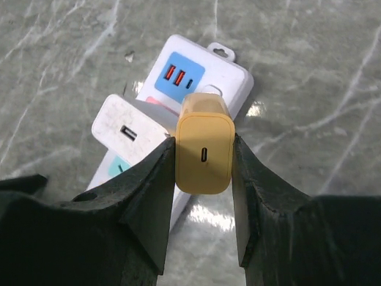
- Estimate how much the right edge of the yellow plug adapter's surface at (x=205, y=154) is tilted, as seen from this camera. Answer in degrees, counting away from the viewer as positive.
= 0
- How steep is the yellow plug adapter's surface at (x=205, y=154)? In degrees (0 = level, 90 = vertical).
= 25 degrees
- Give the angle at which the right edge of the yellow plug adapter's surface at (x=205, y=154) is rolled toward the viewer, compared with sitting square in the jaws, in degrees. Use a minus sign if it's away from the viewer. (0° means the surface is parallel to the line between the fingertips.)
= -2
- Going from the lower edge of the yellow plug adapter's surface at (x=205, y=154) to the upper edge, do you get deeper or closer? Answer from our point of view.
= closer
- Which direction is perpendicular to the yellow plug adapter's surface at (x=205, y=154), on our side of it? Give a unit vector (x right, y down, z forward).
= x=-0.05, y=0.29, z=-0.96
